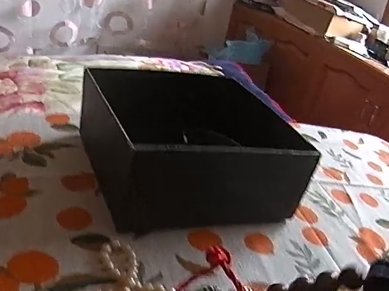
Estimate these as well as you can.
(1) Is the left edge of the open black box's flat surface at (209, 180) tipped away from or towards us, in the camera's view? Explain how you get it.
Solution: Normal (right, down, forward): [0.37, 0.52, -0.77]
Result: Towards.
